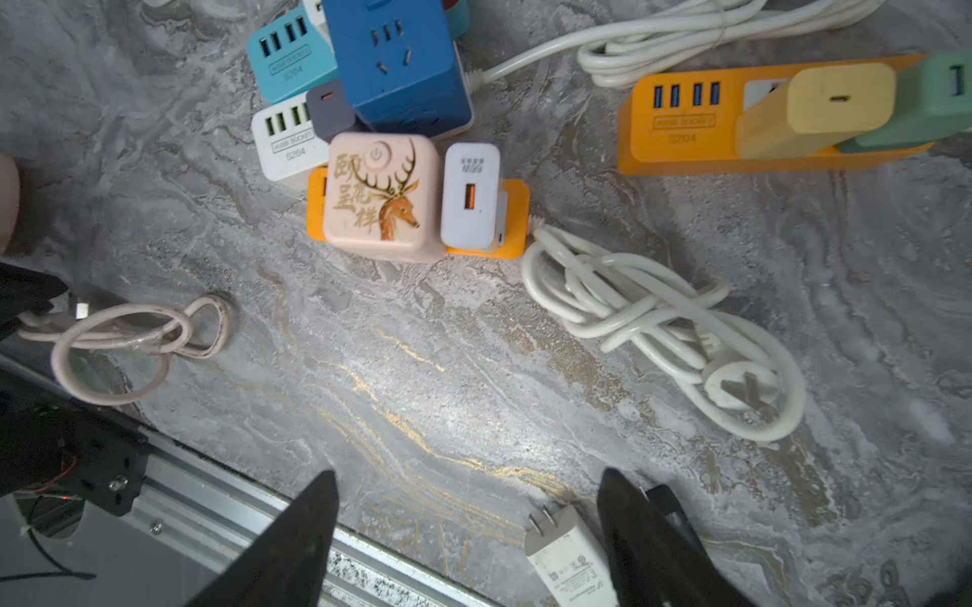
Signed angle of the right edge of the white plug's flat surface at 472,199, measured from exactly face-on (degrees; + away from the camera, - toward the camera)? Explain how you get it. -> Normal (right, down, forward): x=-0.08, y=0.13, z=-0.99
Result: -7
